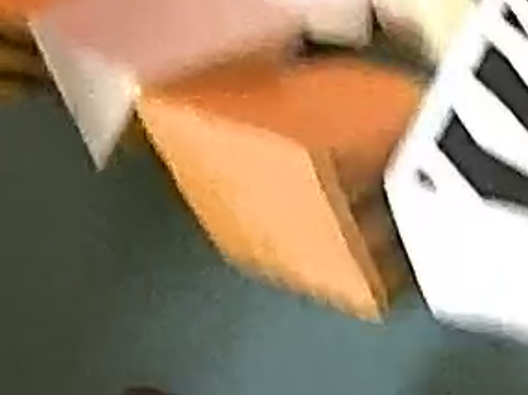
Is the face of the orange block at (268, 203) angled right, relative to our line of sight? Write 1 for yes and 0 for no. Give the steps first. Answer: Normal (right, down, forward): x=-0.52, y=0.73, z=-0.44
Result: 0
